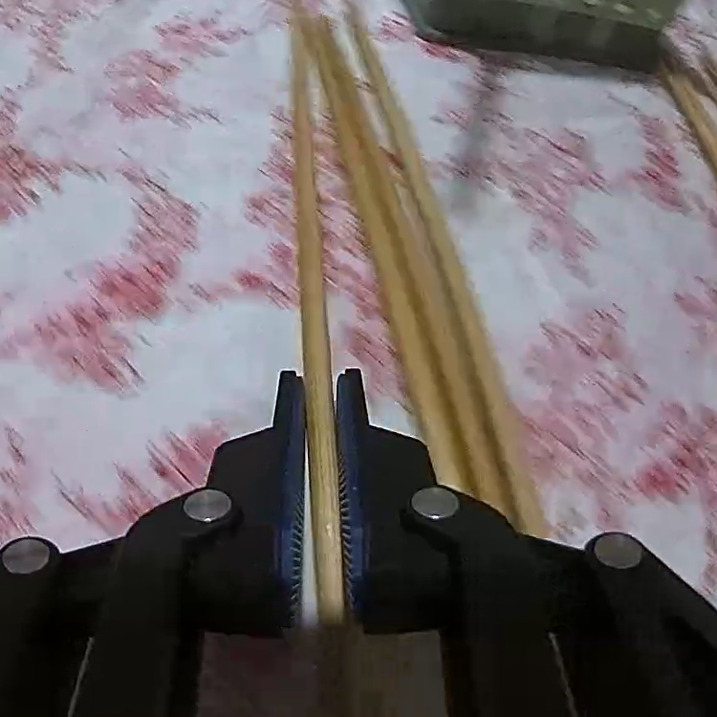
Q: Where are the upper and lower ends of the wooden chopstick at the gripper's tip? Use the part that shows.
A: (296, 30) and (334, 625)
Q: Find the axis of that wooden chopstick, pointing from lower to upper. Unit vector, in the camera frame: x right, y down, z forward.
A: (-0.10, -0.86, 0.51)
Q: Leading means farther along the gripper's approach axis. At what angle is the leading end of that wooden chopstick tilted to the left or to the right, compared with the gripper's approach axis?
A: To the left by 4 deg.
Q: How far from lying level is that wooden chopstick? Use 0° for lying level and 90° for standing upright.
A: 6 deg.
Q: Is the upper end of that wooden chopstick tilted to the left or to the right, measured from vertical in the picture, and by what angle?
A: To the left by 4 deg.
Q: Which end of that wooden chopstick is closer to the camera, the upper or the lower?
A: The lower end.
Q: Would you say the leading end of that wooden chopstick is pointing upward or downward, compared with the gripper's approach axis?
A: Upward.
